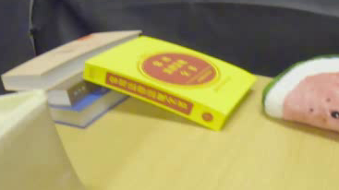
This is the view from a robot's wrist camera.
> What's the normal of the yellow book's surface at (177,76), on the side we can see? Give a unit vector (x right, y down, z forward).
x=0.19, y=-0.80, z=-0.57
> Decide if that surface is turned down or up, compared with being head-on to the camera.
up
